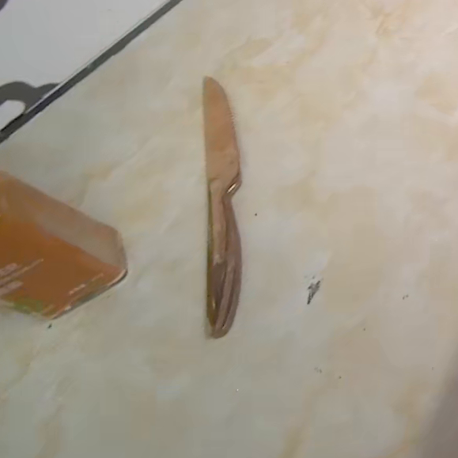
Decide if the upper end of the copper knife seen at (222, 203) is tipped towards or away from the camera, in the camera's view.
Away.

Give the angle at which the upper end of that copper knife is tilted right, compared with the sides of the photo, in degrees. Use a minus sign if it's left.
-2

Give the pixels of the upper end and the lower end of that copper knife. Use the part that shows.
(218, 77) and (225, 335)

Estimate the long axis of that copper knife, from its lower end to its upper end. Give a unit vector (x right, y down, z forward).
[-0.08, -0.79, 0.60]

